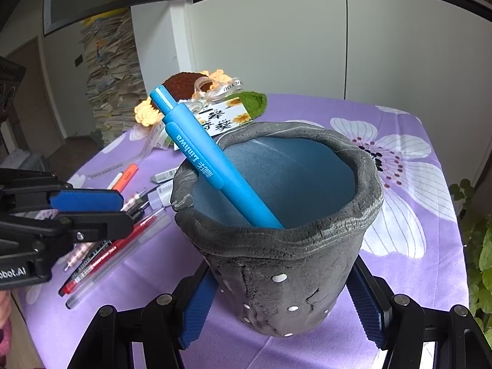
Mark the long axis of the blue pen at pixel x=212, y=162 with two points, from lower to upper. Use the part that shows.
x=276, y=234 and x=152, y=90
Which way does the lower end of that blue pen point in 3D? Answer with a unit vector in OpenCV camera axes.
(0.62, 0.72, 0.33)
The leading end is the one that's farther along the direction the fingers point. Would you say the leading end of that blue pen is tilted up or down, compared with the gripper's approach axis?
down
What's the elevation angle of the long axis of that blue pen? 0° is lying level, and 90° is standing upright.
59 degrees
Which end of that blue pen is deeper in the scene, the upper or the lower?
the lower end
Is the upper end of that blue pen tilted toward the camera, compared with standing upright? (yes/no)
no
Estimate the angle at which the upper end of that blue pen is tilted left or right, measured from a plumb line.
26 degrees left
